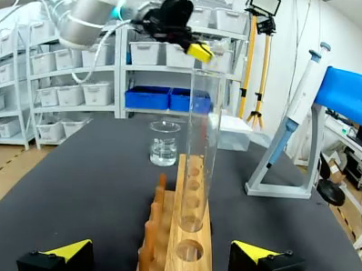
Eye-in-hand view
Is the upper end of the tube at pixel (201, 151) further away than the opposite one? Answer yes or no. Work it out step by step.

Ends: upper (209, 71); lower (188, 231)
Axis, lower to upper (right, down, forward): x=0.07, y=-0.95, z=-0.29
Result: no

